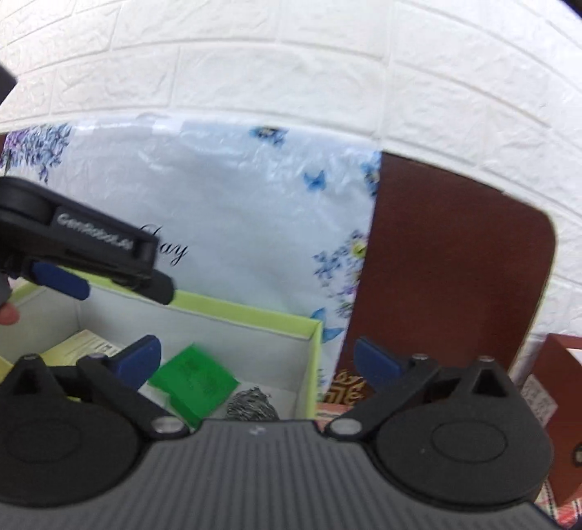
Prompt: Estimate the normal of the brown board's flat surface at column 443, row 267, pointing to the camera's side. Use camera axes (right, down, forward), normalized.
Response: [-0.11, 0.26, -0.96]

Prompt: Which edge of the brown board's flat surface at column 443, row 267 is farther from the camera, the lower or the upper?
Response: Lower.

